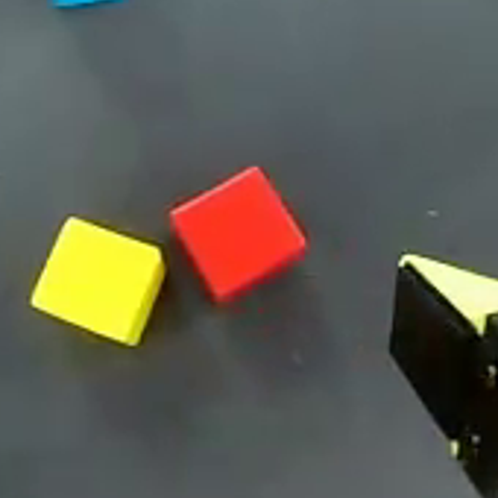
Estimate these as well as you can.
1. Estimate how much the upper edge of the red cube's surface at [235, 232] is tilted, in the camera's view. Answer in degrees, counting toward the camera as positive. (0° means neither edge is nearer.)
-13
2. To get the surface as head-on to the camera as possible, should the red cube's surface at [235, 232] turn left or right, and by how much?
turn it 1° left
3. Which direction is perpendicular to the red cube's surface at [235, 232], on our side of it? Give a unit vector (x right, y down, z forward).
x=0.04, y=-0.20, z=-0.98
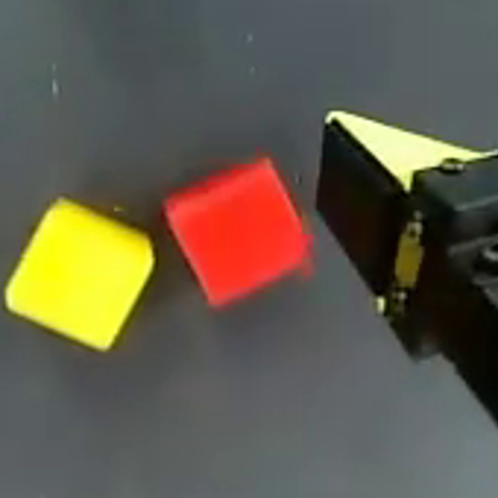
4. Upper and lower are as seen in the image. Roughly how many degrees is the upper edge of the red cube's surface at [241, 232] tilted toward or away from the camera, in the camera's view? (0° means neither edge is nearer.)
7° toward the camera
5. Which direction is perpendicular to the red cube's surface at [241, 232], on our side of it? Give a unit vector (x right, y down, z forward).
x=0.17, y=0.14, z=-0.98
